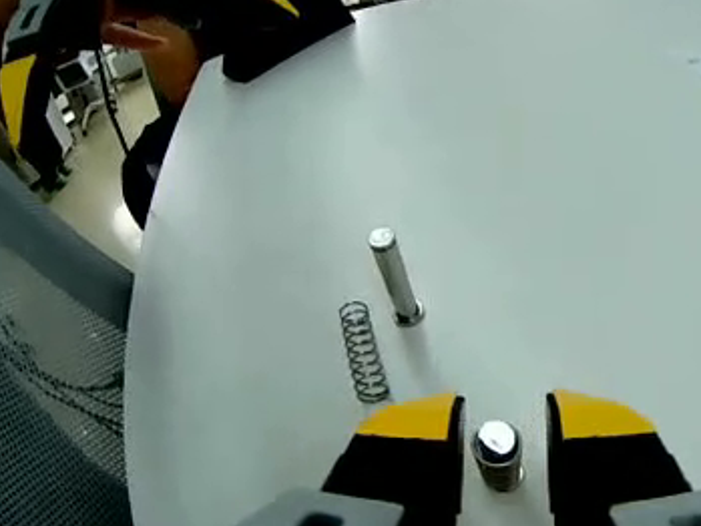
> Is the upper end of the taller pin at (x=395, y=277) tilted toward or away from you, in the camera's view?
toward me
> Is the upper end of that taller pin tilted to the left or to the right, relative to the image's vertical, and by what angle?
20° to the left
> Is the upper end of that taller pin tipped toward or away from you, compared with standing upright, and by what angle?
0°
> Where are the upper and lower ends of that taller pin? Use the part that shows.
(x=377, y=228) and (x=413, y=325)
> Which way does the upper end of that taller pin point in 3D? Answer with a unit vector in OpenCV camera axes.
(-0.29, -0.65, -0.71)
